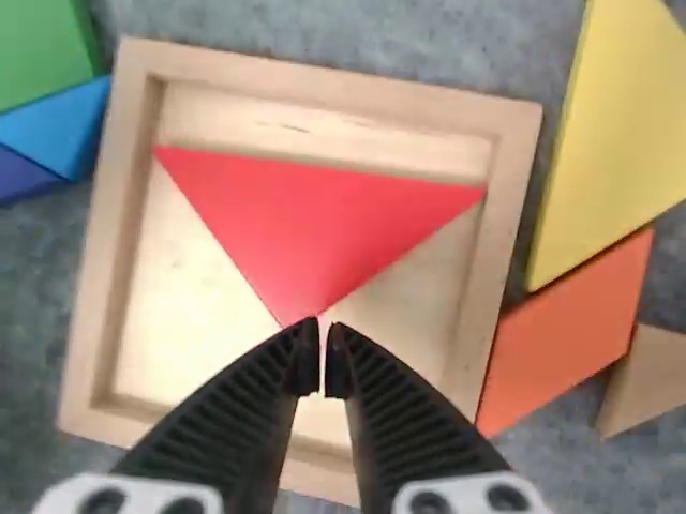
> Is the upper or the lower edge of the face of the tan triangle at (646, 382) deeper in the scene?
lower
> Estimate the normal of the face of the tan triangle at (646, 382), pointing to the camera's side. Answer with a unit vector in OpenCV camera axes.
x=-0.21, y=0.10, z=-0.97
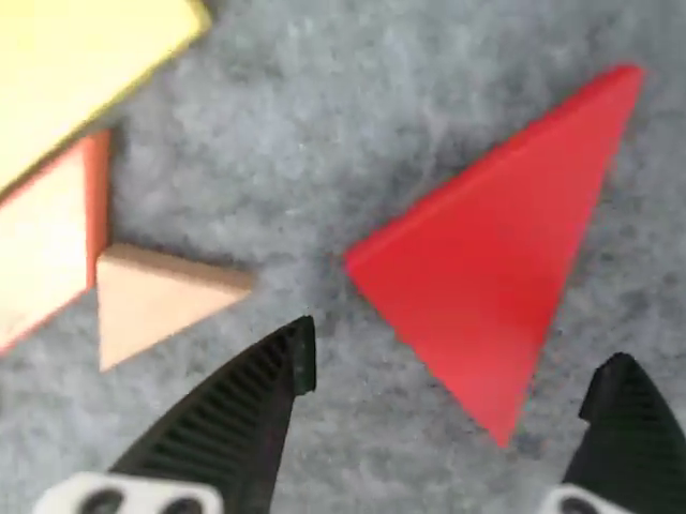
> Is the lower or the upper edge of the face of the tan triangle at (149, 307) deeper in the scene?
lower
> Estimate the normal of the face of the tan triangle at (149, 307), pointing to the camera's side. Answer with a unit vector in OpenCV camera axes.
x=-0.06, y=0.47, z=-0.88
